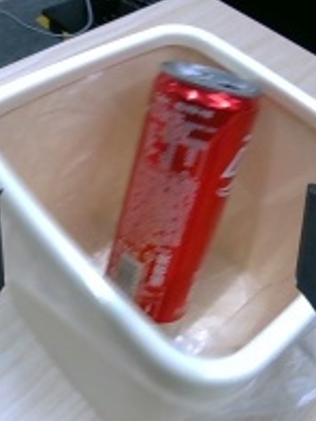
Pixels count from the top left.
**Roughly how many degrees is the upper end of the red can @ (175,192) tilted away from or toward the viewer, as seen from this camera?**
24 deg toward the viewer

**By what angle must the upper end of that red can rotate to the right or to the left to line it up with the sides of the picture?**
turn it 17 deg to the left

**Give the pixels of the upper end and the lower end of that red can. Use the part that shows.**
(212,68) and (138,315)

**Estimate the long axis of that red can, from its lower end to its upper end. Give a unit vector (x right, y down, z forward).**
(0.25, -0.87, -0.42)

